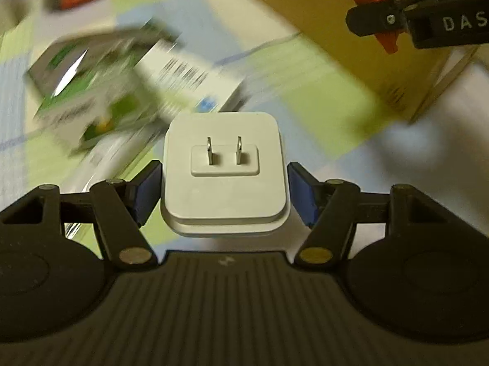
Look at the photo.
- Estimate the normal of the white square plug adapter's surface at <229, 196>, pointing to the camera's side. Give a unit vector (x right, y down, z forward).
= [0.04, -0.34, -0.94]
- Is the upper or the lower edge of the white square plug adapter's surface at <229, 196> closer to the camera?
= Lower
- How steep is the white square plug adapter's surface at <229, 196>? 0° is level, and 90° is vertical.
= 3°
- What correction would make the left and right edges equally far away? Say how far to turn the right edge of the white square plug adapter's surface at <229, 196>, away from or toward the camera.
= 0°
